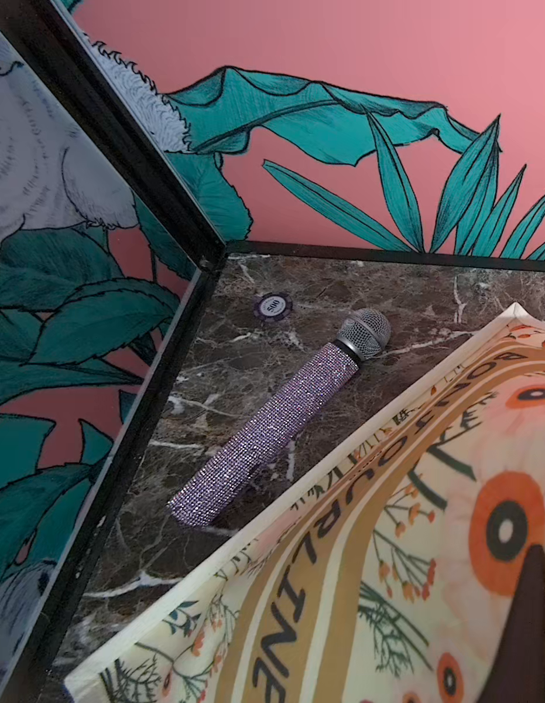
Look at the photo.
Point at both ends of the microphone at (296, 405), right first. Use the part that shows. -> (386, 318) and (178, 520)
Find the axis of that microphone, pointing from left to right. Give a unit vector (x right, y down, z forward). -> x=0.71, y=-0.70, z=0.07
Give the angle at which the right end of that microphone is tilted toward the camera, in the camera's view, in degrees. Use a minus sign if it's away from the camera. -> -2
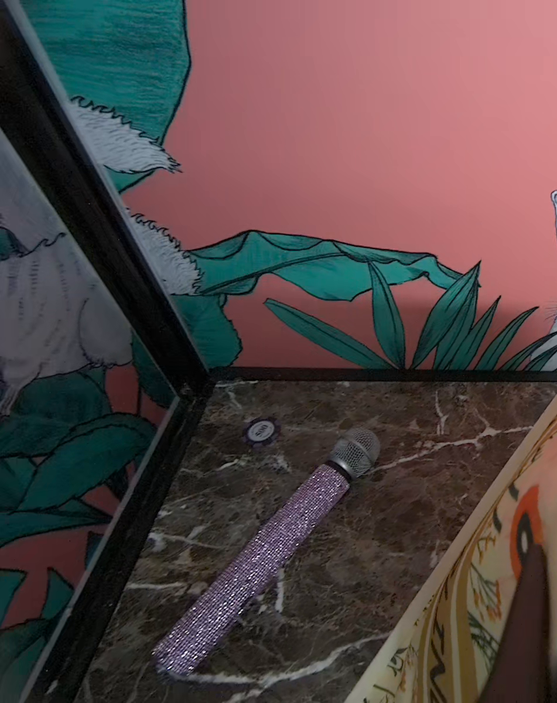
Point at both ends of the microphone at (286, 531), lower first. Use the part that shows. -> (162, 672) and (372, 432)
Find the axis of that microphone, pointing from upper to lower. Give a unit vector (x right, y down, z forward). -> x=-0.71, y=0.63, z=-0.31
